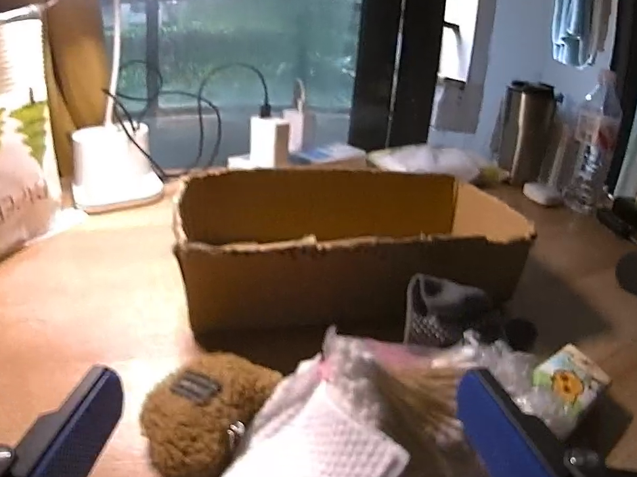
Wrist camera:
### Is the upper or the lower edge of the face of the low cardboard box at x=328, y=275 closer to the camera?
Upper

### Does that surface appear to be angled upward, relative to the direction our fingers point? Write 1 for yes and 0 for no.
0

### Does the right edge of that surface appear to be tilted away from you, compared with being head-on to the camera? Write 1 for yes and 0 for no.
1

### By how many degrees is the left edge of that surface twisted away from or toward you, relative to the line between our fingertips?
9 degrees toward

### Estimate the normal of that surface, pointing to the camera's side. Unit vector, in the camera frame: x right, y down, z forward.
[0.23, 0.60, -0.76]

